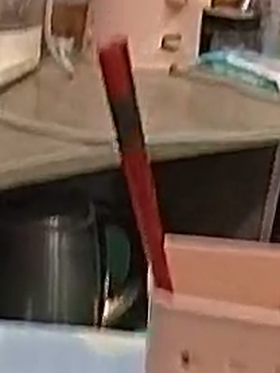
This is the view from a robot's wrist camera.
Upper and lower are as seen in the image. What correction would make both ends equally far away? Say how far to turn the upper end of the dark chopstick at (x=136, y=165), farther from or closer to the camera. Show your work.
Ends: upper (x=110, y=38); lower (x=164, y=292)
Axis, lower to upper (right, down, forward): (-0.20, -0.87, -0.45)
Result: Turn it farther from the camera by 26 degrees.
